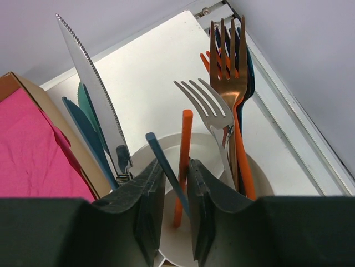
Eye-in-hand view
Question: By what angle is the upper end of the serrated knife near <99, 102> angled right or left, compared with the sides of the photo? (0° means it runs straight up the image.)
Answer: 22° left

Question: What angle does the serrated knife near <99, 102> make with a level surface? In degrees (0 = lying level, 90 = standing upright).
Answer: 45°

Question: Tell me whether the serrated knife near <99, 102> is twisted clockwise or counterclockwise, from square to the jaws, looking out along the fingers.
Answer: counterclockwise

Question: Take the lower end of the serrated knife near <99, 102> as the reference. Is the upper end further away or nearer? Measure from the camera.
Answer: nearer

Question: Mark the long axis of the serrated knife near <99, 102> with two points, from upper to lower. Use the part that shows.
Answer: <63, 12> and <131, 178>

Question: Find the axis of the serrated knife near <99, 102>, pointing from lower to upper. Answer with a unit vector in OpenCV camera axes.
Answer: (-0.16, -0.80, -0.57)

